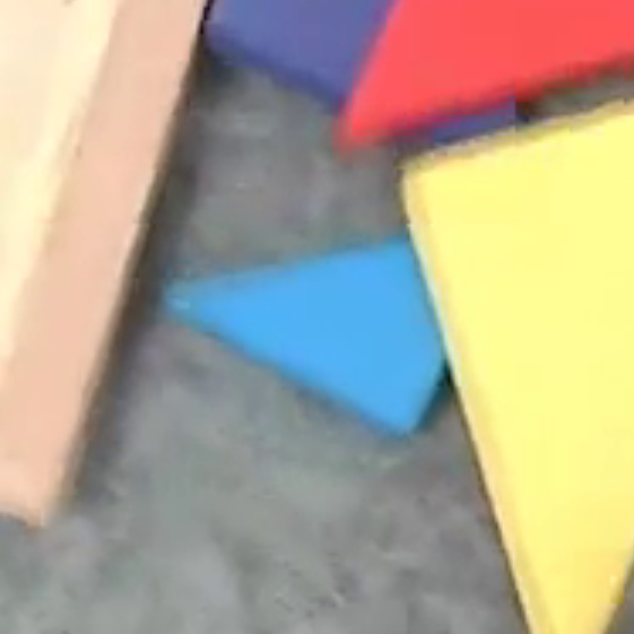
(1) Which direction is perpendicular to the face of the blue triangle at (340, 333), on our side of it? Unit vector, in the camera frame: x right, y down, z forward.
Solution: (0.09, -0.12, -0.99)
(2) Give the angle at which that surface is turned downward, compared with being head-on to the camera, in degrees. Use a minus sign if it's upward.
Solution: -6
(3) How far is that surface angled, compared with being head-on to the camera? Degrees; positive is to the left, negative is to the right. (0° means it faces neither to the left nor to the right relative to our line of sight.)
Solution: -6
